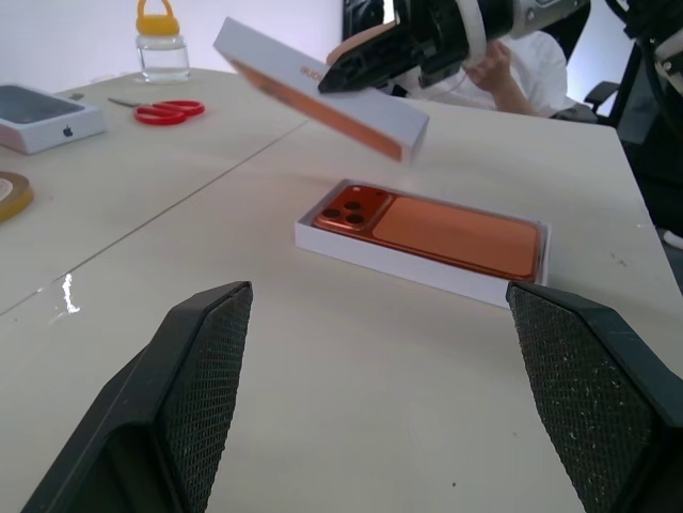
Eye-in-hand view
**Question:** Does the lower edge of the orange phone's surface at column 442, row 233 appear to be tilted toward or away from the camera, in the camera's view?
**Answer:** Toward.

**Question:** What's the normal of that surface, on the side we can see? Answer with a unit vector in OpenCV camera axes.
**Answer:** x=0.05, y=-0.81, z=-0.58

